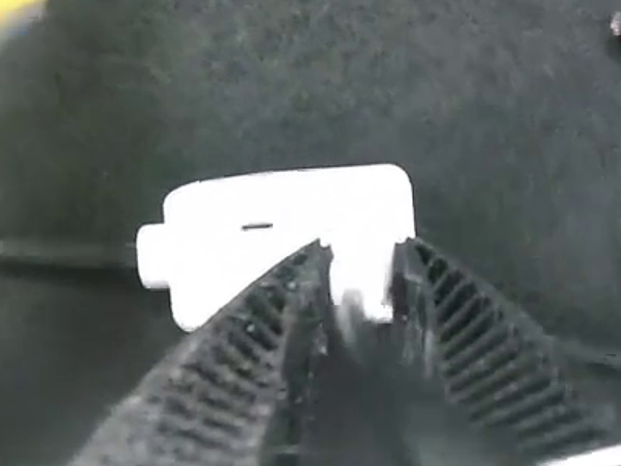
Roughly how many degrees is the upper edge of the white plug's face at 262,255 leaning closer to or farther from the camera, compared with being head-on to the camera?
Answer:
1° closer.
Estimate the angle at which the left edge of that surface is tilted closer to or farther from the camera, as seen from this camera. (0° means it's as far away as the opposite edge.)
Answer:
12° farther.
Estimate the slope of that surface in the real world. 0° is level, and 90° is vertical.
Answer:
2°.
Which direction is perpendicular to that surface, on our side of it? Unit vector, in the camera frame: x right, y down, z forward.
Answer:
x=-0.14, y=-0.01, z=-0.99
